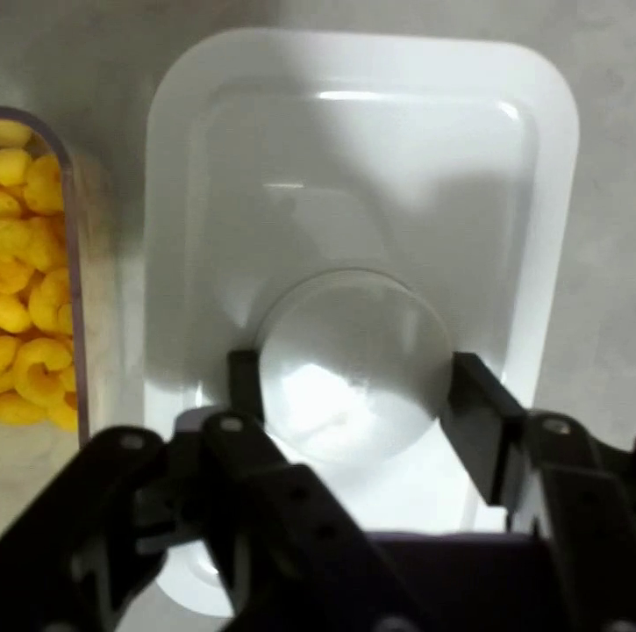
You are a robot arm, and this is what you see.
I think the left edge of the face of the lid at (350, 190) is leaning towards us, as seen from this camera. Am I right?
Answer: Yes.
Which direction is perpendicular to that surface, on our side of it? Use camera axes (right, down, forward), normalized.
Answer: x=0.15, y=0.31, z=-0.94
